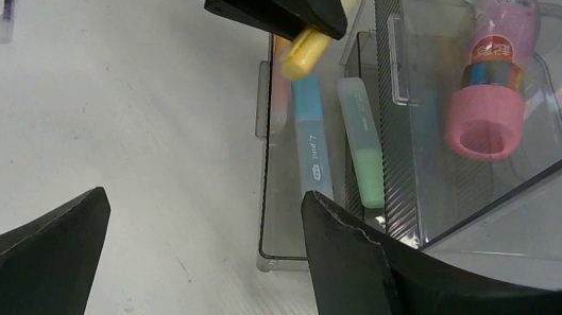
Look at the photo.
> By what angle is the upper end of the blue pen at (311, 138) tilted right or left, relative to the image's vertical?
Left by 6°.
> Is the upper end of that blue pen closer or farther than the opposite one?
Farther.
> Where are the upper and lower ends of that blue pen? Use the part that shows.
(304, 76) and (317, 200)
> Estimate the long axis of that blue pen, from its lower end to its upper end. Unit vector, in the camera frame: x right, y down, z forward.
[-0.07, -0.92, 0.38]
